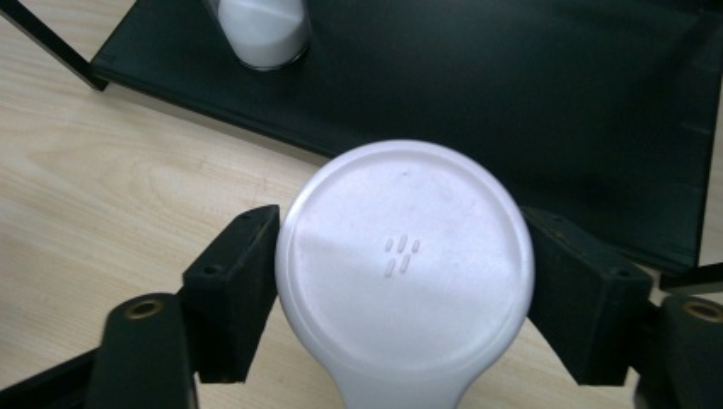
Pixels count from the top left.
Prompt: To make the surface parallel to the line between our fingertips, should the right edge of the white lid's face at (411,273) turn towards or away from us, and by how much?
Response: Turn it away from us by 4 degrees.

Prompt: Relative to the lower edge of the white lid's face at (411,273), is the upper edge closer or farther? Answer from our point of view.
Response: Farther.

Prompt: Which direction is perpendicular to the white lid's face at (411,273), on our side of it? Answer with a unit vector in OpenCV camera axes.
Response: (-0.06, -0.32, -0.94)

